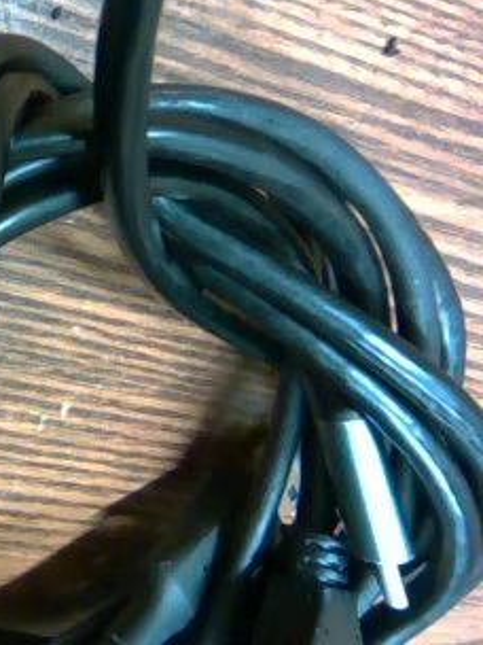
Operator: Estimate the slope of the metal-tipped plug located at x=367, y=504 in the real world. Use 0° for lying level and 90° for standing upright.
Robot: 13°.
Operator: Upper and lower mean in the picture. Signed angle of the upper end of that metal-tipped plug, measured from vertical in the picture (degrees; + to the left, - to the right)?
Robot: 16
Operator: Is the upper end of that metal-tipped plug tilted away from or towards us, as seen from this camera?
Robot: Towards.
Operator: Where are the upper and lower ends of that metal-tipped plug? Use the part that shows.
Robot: x=340, y=410 and x=398, y=608
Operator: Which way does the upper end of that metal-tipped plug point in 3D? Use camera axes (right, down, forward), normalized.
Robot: [-0.22, -0.90, -0.39]
